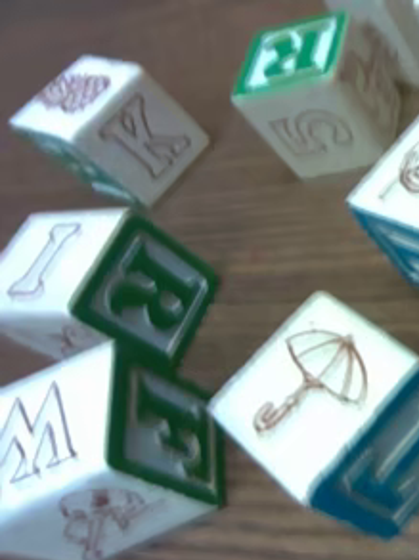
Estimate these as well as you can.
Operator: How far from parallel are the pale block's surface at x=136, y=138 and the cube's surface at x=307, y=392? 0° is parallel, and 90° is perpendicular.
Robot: 88 degrees.
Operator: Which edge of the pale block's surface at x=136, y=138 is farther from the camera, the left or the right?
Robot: The right edge.
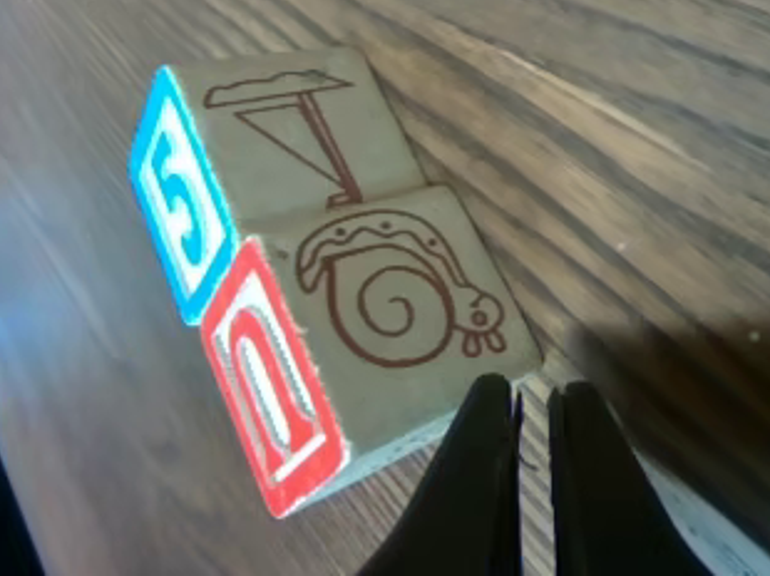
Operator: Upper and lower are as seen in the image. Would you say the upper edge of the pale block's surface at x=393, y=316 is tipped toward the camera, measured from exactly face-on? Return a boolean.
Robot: False
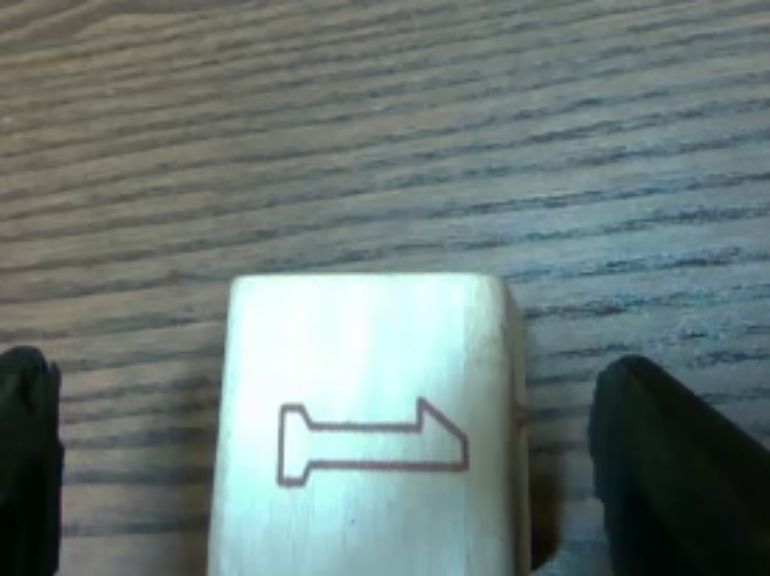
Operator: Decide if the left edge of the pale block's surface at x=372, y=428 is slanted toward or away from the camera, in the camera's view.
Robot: Away from the camera.
